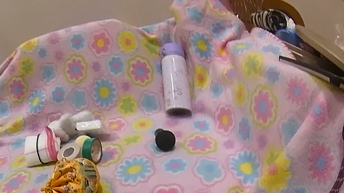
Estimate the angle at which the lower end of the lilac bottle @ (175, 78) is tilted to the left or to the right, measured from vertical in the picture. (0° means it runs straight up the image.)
3 deg right.

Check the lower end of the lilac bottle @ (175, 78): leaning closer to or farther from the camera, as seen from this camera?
Closer.

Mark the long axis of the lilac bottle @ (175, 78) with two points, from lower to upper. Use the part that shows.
(176, 114) and (173, 42)

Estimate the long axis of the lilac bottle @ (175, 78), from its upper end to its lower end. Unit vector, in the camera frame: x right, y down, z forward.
(-0.01, 0.91, -0.41)

